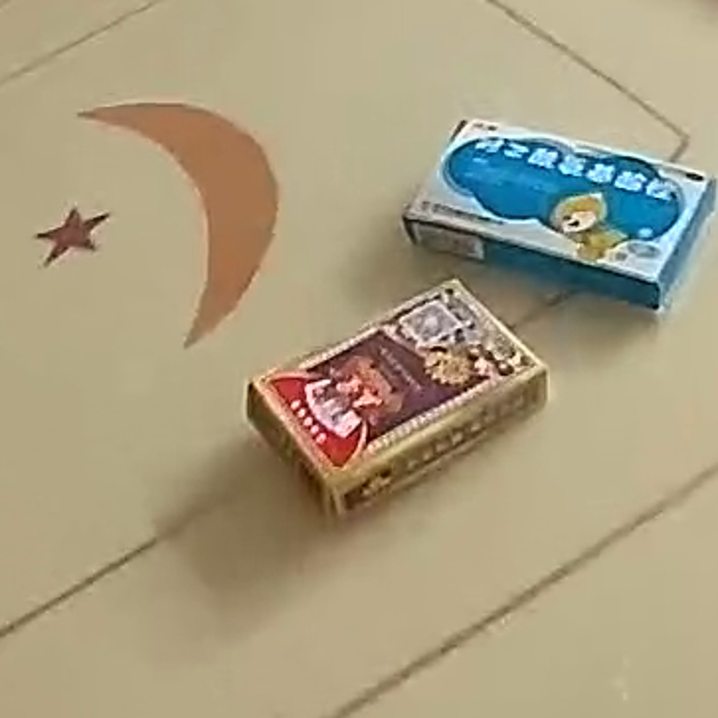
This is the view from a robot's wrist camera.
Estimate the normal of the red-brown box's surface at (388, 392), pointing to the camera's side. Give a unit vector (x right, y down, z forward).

(-0.14, -0.66, -0.74)

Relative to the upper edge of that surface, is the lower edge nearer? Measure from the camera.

Yes.

